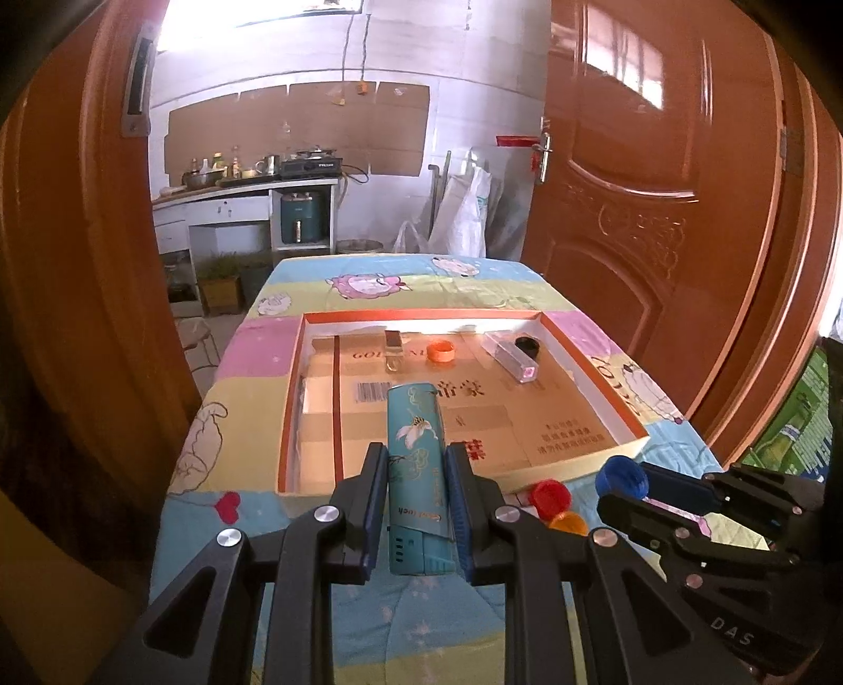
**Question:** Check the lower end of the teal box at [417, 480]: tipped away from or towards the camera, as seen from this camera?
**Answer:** towards

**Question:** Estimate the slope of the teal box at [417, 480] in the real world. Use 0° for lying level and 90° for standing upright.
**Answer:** 15°

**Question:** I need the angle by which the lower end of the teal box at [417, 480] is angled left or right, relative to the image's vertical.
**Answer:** right by 4°

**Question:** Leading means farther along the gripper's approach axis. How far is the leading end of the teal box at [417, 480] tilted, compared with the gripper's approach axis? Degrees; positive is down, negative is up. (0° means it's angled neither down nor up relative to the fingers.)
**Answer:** -37

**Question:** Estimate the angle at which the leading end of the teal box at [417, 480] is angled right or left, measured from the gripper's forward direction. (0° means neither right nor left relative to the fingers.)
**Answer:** left by 4°

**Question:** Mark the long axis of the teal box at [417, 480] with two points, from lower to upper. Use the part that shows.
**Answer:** [424, 575] and [411, 383]

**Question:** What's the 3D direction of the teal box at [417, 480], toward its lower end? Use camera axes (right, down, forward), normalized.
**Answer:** (0.07, 0.73, -0.68)

